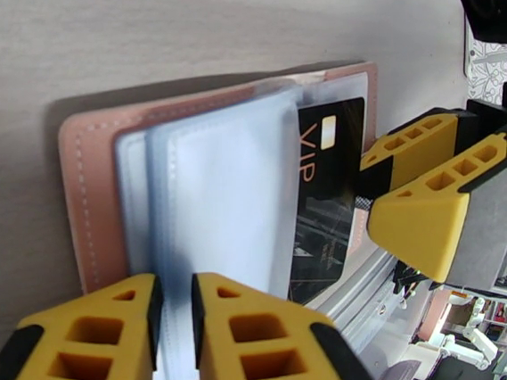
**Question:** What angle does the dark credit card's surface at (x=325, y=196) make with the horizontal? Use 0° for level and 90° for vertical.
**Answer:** 4 deg

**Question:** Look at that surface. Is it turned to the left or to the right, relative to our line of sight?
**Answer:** Right

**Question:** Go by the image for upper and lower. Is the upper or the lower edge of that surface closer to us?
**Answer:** Upper

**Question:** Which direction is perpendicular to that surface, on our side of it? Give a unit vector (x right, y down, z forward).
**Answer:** x=0.71, y=0.27, z=-0.65

